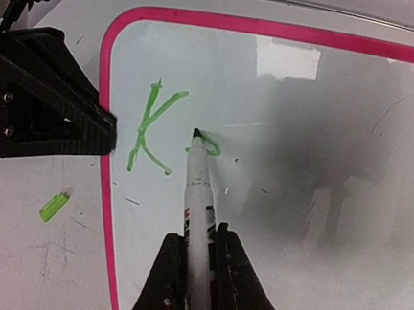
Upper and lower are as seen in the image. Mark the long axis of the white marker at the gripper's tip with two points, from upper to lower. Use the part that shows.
(198, 129) and (202, 309)
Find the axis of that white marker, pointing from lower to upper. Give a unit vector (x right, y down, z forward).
[-0.04, -0.54, 0.84]
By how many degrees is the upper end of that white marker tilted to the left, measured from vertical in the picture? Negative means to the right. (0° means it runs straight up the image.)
1
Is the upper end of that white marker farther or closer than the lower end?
Farther.
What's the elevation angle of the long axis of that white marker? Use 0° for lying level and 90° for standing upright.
28 deg.
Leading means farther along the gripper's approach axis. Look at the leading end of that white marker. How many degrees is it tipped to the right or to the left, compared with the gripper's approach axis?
1 deg left.
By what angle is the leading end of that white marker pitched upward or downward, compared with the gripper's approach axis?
7 deg down.
